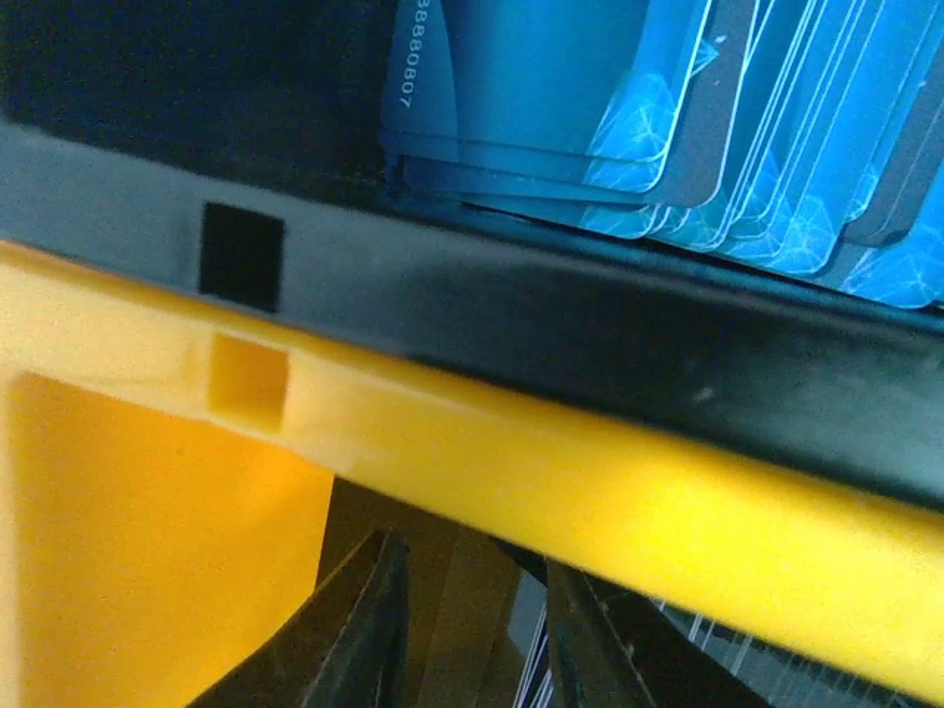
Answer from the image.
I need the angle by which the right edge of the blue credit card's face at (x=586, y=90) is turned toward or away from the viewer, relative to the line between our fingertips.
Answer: 18° toward the viewer
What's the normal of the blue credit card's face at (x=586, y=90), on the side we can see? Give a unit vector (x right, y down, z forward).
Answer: (-0.31, 0.23, -0.92)
